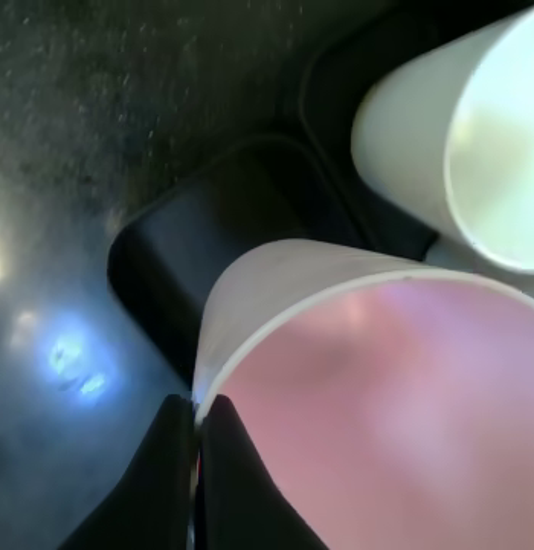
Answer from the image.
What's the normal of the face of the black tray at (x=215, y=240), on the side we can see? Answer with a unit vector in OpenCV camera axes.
[0.34, 0.21, -0.92]
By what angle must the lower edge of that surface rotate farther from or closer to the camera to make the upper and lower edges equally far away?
Turn it closer to the camera by 9 degrees
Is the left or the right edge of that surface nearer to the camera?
The left edge
